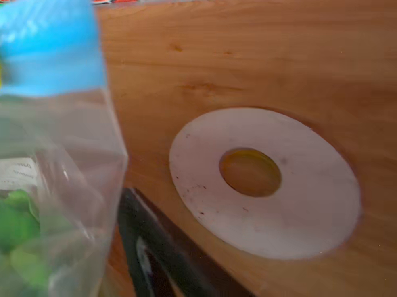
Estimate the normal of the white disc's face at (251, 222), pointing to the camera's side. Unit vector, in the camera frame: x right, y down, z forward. (-0.11, -0.42, -0.90)
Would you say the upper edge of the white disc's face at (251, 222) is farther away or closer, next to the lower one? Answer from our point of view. Farther away.
